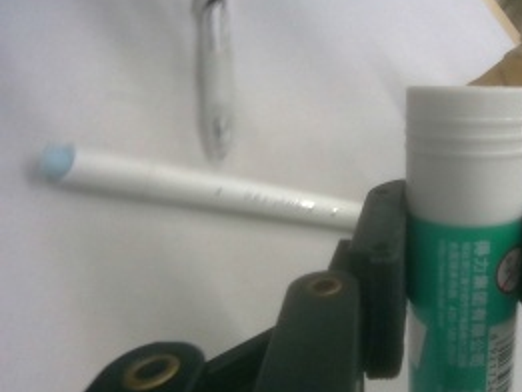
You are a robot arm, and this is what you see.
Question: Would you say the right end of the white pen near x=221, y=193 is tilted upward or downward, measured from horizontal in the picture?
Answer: down

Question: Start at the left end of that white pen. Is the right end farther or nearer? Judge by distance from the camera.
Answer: farther

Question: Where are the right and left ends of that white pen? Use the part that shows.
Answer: x=359, y=217 and x=40, y=161

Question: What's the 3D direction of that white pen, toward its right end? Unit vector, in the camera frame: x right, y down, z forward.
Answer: x=0.94, y=0.18, z=0.29

